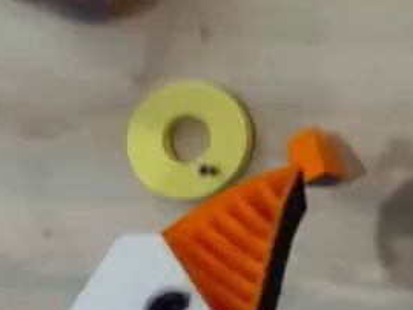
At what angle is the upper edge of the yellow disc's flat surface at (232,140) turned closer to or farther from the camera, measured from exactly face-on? 6 deg farther from the camera.
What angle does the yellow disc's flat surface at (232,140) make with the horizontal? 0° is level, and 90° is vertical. 1 deg.
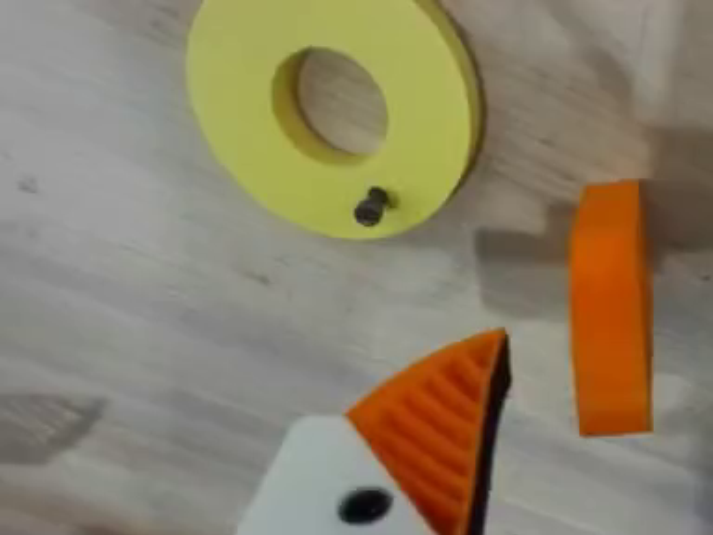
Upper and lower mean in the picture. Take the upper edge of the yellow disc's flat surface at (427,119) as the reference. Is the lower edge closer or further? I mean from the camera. Further.
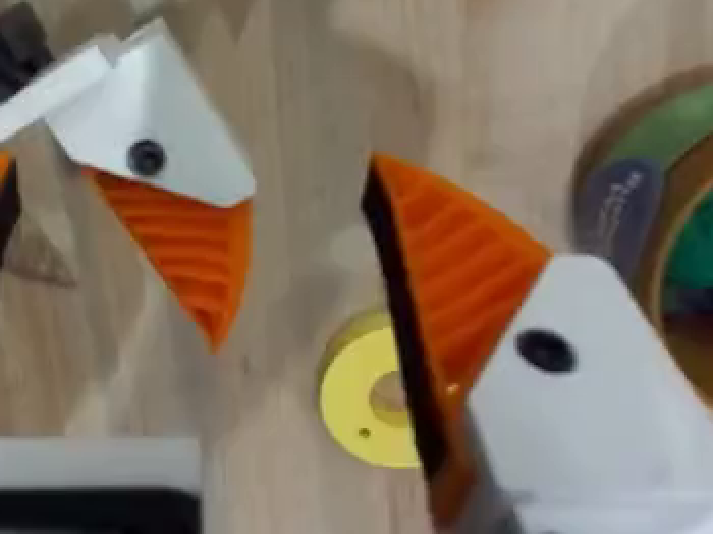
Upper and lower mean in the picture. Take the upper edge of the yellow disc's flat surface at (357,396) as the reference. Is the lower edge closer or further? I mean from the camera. Further.
